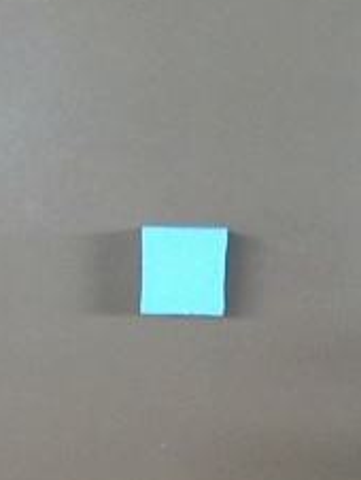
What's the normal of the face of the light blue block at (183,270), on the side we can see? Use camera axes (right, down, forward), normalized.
[0.05, 0.13, -0.99]
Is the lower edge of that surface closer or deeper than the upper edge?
deeper
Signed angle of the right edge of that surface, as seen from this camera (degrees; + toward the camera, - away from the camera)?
-3
